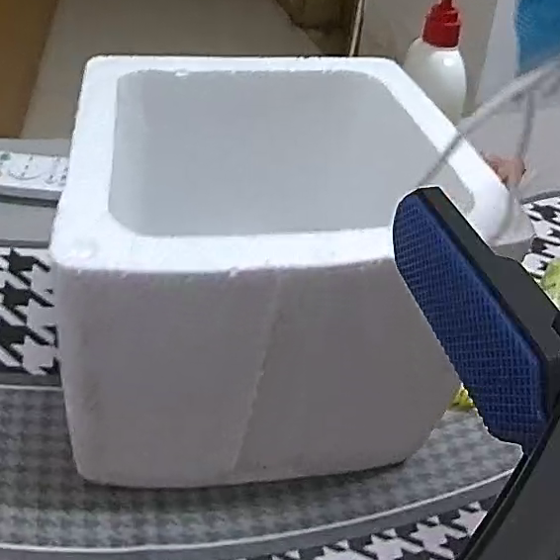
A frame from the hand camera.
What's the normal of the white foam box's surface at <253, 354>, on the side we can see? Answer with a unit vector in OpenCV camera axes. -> [0.20, 0.69, -0.70]
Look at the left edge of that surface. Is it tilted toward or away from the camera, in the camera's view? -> Toward.
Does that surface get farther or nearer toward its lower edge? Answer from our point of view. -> Farther.
